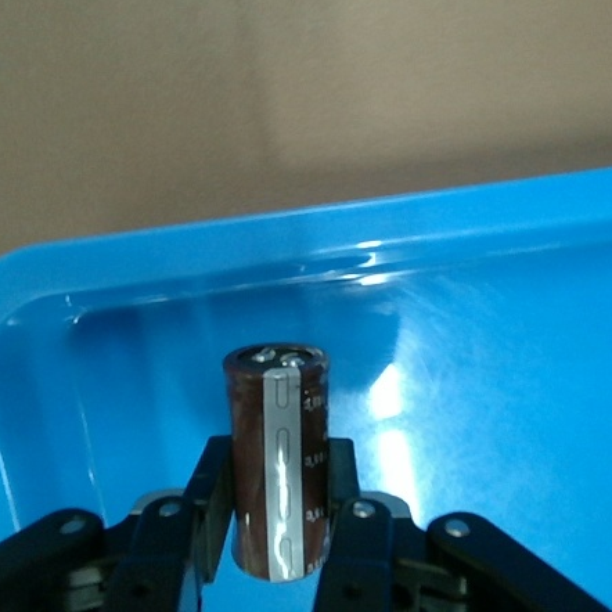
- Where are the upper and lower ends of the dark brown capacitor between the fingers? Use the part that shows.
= 276,344 and 282,581
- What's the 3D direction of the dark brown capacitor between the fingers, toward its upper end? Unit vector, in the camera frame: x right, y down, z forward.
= [-0.02, -0.98, -0.20]
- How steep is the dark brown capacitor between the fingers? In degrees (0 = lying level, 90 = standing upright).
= 0°
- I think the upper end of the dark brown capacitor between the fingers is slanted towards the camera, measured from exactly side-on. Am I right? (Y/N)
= Y
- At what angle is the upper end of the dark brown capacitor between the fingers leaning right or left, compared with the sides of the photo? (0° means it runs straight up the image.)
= 2° left
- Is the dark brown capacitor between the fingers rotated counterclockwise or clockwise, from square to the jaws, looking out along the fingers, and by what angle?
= 0°
